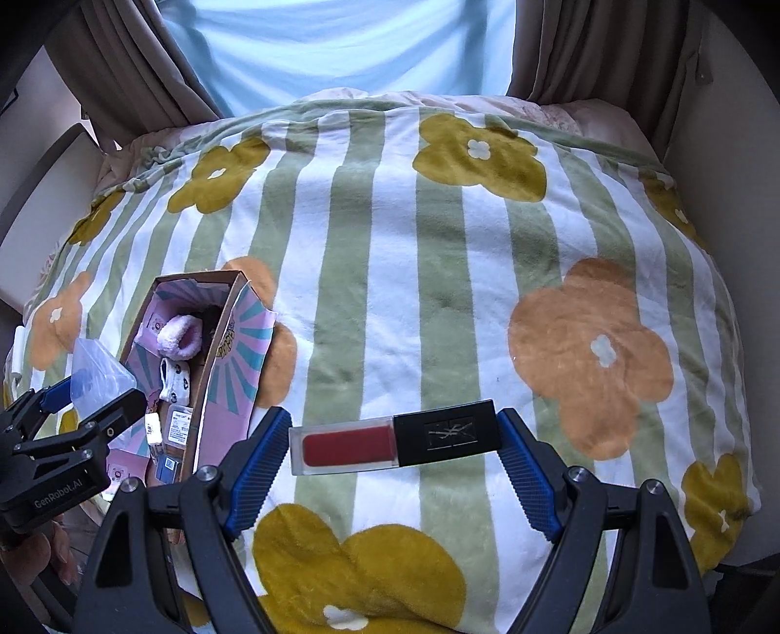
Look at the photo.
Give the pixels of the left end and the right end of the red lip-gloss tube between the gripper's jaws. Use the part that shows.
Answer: [289, 453] and [497, 422]
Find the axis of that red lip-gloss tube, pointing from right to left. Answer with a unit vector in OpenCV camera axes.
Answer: x=-0.98, y=0.19, z=0.07
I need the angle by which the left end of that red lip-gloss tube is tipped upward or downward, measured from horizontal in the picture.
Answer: Down by 8 deg
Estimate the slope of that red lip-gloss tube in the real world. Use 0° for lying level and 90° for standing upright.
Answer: 3 deg
